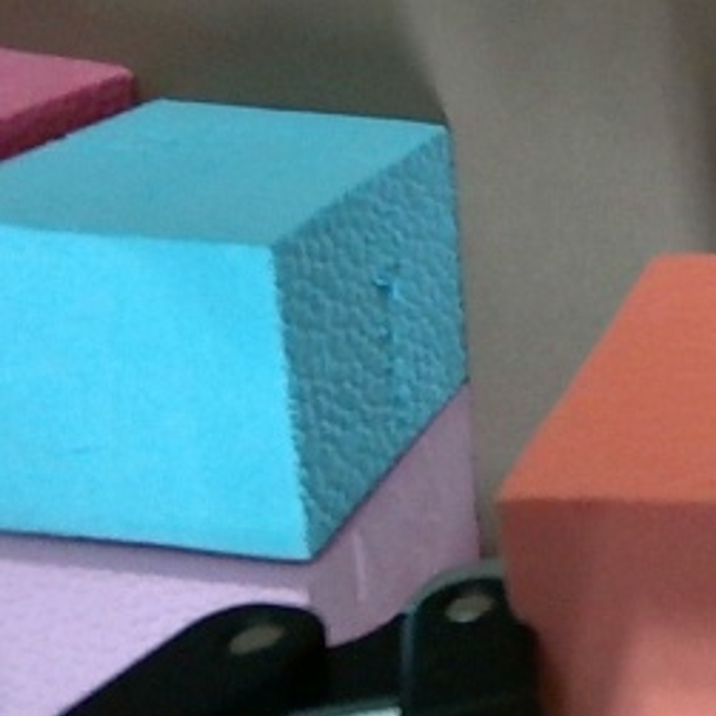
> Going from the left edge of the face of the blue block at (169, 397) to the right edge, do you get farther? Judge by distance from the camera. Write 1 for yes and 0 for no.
0
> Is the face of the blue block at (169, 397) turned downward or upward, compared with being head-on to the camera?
down
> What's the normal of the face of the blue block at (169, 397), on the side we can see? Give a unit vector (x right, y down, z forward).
x=-0.45, y=0.50, z=-0.74
